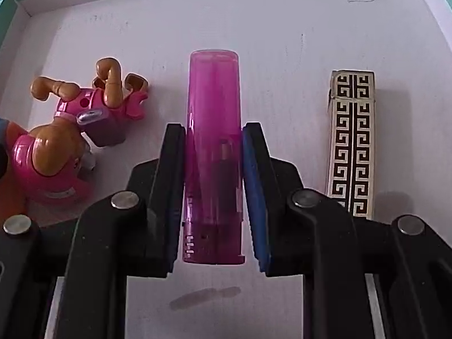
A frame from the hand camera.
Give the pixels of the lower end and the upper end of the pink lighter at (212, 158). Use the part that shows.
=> (213, 265) and (211, 50)
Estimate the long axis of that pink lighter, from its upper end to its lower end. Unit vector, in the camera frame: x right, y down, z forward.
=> (0.02, 0.99, -0.16)
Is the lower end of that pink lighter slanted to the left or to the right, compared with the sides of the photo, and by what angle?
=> 0 degrees
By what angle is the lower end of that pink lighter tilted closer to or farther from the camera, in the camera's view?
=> closer to the camera by 12 degrees
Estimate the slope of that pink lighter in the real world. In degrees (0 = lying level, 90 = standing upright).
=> 6 degrees
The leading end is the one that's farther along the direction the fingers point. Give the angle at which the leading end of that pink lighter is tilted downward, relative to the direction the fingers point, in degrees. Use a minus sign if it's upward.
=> -46
